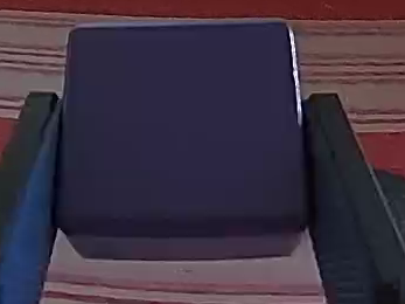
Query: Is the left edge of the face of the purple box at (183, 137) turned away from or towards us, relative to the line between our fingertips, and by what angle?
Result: 1° away
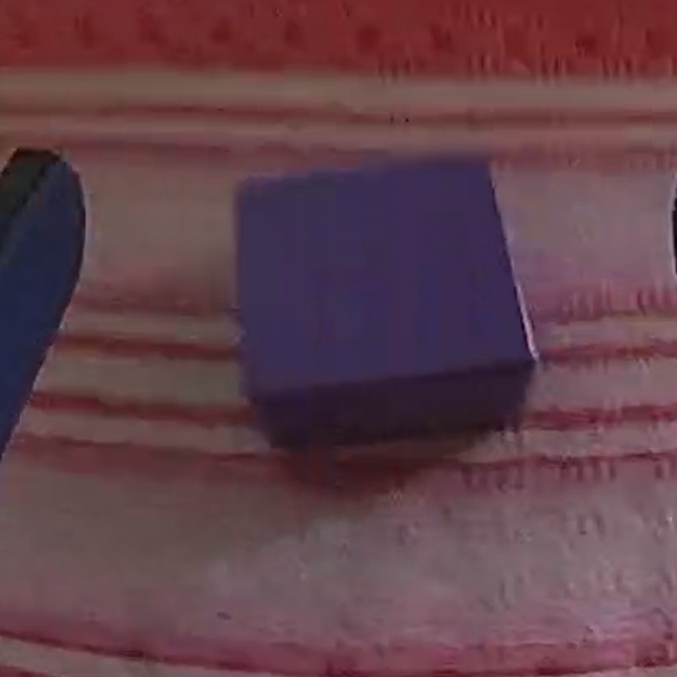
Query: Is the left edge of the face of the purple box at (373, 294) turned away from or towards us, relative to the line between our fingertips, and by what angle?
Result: 2° away
